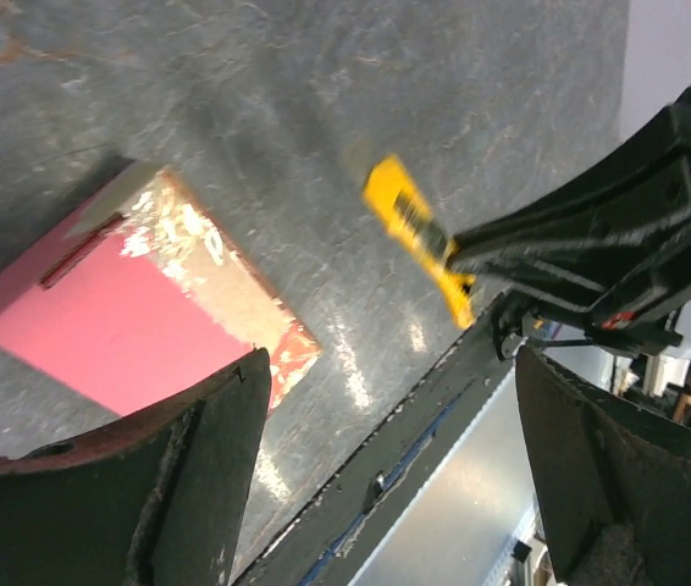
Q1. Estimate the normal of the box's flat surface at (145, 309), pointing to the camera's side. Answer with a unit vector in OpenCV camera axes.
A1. x=0.68, y=0.27, z=-0.68

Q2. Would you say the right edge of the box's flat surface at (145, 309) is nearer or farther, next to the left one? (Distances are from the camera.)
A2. Farther.

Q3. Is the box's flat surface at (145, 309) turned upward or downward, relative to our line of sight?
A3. Down.

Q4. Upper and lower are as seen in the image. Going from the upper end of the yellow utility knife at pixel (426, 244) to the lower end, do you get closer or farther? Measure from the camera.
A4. Farther.

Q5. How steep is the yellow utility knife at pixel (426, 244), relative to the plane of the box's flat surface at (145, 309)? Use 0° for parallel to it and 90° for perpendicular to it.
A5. 1°.

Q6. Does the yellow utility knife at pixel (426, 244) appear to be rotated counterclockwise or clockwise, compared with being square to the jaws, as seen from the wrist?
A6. CCW.

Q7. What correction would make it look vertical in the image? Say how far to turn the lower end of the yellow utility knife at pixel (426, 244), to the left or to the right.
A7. Turn it left by 33°.

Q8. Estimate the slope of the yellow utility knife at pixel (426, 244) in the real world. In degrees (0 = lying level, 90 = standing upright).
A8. 1°.

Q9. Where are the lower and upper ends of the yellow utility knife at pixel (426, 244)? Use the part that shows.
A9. (476, 321) and (374, 166)

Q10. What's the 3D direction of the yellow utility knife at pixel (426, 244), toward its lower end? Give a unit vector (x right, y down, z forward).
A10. x=0.50, y=0.48, z=0.72

